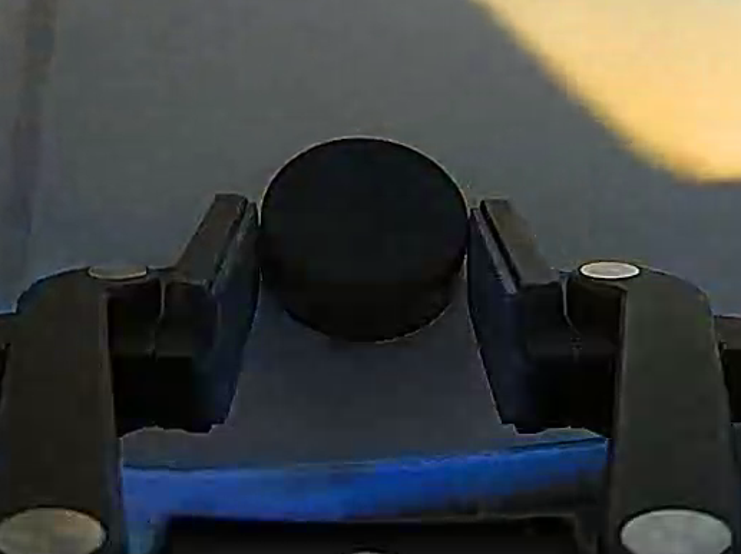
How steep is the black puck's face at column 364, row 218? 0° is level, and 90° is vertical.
3°.
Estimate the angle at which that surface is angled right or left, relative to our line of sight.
3° right.
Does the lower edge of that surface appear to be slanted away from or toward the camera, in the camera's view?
Toward the camera.
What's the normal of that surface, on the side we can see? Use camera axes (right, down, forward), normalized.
(0.05, -0.40, -0.91)
